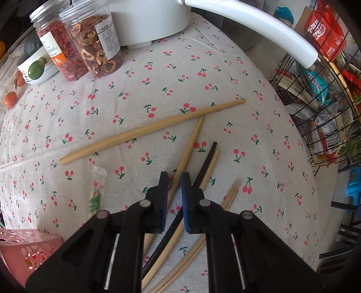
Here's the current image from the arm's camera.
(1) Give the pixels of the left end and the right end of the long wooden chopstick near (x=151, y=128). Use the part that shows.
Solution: (x=59, y=162) and (x=246, y=100)
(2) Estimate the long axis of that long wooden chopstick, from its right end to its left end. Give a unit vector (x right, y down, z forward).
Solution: x=-0.93, y=0.32, z=-0.17
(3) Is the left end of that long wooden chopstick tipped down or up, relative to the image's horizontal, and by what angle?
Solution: Down by 18°
